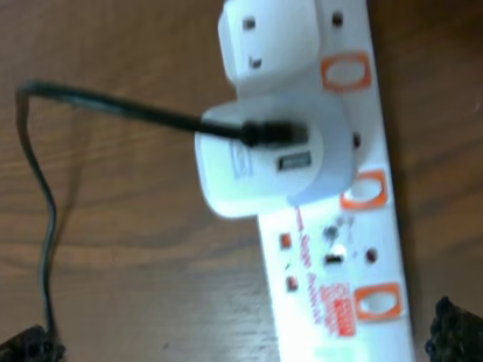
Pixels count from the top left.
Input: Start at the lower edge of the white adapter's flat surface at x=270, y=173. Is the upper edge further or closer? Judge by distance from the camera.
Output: Closer
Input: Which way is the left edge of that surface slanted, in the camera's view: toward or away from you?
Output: Away
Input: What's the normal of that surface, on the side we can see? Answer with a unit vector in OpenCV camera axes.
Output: (-0.33, 0.17, -0.93)
